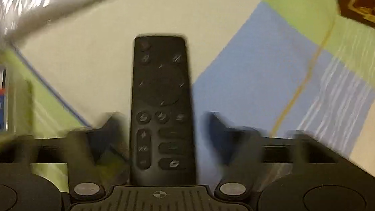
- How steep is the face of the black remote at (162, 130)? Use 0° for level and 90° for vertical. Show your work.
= Normal (right, down, forward): [0.08, -0.32, -0.94]
Up: [0.08, -0.25, -0.96]
Result: 4°
